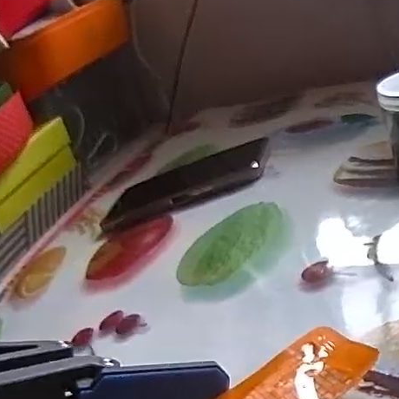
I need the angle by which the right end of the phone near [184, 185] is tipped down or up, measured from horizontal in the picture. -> up by 22°
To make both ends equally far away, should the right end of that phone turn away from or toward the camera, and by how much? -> turn it away from the camera by 22°
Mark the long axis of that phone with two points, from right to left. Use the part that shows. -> [272, 153] and [98, 221]
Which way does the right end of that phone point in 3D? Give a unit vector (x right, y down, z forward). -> (0.89, -0.30, -0.34)
